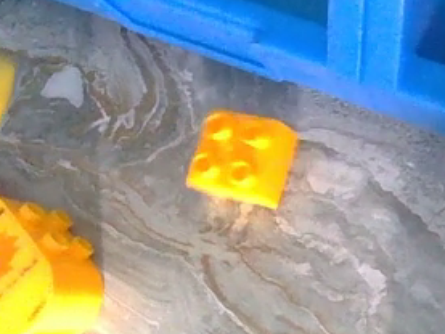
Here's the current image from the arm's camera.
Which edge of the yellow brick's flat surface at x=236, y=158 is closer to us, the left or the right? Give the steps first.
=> Normal (right, down, forward): x=-0.27, y=-0.16, z=-0.95
Result: right
